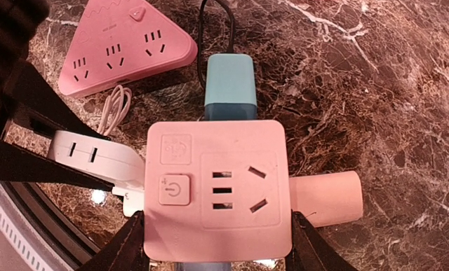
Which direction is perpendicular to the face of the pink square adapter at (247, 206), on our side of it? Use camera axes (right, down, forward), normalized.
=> [0.03, -0.29, -0.96]
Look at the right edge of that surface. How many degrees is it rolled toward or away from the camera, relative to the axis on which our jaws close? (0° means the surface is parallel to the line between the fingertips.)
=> 1 deg away
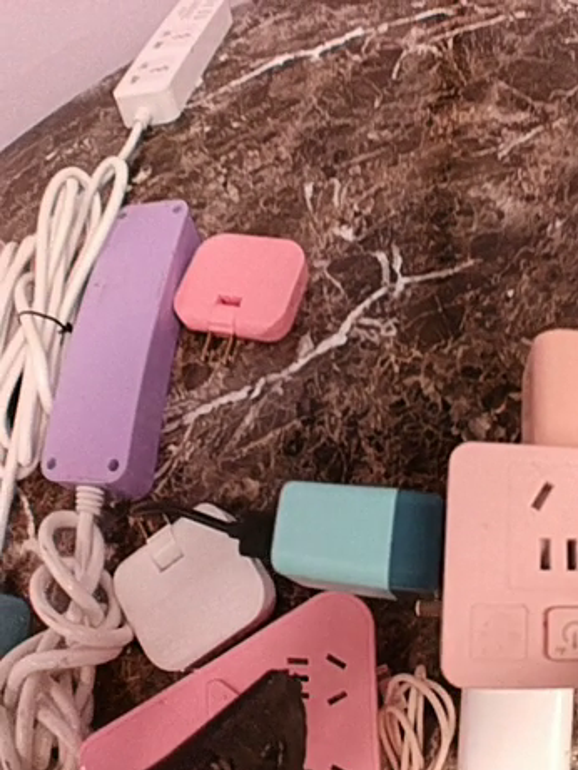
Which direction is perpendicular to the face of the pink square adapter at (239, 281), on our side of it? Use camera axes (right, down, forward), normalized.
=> [-0.23, -0.41, -0.88]
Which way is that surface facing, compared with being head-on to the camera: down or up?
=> up
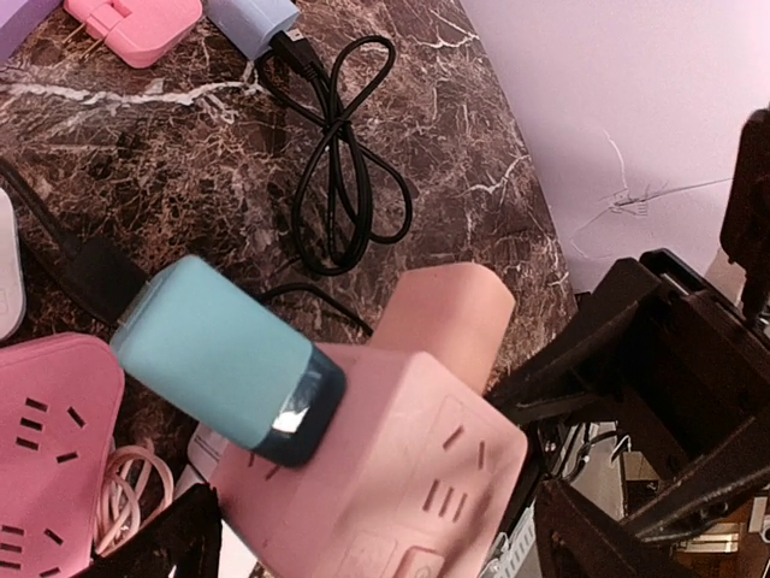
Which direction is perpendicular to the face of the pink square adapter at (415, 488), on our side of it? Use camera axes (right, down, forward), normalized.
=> [0.65, -0.11, -0.75]
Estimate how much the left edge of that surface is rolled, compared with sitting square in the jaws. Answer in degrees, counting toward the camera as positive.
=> 40
